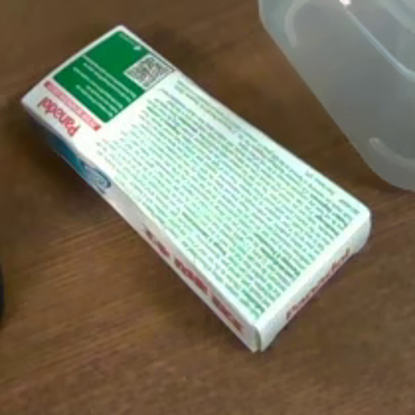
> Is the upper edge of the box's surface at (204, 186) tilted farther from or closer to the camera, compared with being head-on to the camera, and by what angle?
Farther by 26 deg.
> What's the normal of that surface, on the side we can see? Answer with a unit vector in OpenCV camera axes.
x=-0.09, y=-0.41, z=-0.91
